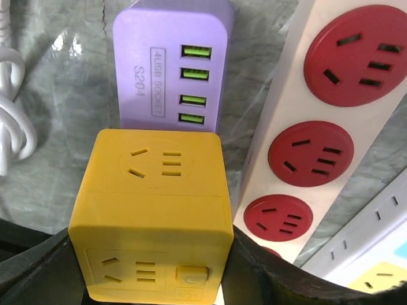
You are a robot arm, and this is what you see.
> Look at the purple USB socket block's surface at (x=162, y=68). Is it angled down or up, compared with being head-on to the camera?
Down
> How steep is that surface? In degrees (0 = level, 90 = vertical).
3 deg
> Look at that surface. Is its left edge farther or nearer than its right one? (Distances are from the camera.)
Farther
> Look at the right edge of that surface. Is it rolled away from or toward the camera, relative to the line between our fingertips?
Toward
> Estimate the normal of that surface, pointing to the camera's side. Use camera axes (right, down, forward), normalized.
(-0.14, 0.60, -0.79)
